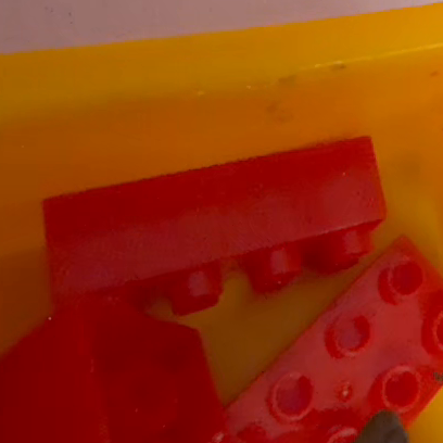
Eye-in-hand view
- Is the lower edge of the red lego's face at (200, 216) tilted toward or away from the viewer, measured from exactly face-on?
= Toward.
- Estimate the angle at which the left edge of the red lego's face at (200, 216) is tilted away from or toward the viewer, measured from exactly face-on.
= Toward by 3°.
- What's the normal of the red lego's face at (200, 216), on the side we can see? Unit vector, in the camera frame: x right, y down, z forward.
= (0.08, -0.18, -0.98)
